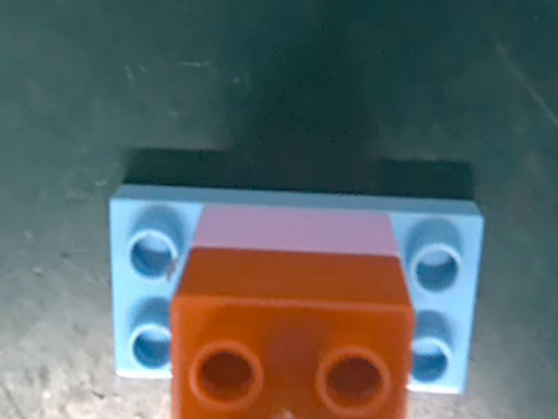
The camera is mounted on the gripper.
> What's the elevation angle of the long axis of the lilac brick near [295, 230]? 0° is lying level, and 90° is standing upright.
5°
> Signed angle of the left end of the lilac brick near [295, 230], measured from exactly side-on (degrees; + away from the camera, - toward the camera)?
-8
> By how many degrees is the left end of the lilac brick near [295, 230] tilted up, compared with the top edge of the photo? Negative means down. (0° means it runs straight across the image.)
3
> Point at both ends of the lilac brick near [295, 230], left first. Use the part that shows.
[191, 224] and [401, 236]
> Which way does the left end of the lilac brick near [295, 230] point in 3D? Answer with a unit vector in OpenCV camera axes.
x=-0.99, y=-0.05, z=-0.11
